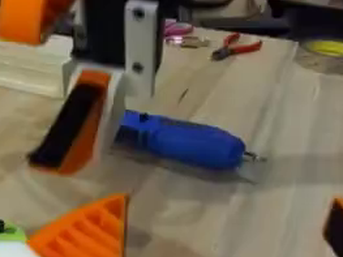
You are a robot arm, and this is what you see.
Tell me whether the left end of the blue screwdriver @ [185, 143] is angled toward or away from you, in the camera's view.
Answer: Away from me
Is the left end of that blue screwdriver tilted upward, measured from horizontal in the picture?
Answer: Yes
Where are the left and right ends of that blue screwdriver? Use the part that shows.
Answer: [119, 126] and [255, 160]
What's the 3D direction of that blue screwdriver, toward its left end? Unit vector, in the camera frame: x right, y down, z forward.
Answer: [-0.93, -0.23, 0.30]
